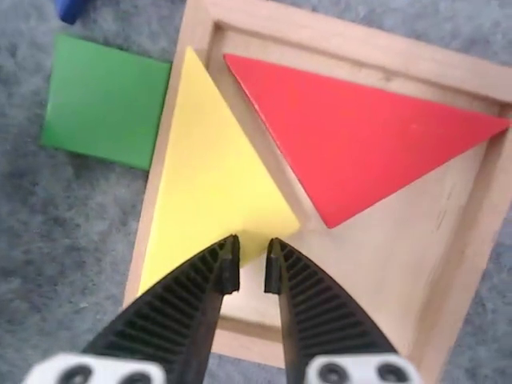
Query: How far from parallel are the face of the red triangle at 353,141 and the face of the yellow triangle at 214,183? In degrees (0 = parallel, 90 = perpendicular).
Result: 5°
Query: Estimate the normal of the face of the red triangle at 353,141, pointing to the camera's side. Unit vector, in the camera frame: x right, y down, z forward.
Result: (-0.03, 0.17, -0.98)
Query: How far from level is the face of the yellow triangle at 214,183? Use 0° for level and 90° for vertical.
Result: 4°
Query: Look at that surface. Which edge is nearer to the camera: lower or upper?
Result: upper
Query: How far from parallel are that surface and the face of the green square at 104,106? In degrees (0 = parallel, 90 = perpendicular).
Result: 2°
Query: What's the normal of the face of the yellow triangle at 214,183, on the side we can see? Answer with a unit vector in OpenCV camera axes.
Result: (0.05, 0.21, -0.98)
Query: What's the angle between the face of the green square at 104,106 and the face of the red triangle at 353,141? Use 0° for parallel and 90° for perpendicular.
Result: 2°
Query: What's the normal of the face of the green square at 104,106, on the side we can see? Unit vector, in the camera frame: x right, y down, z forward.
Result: (0.01, 0.18, -0.98)
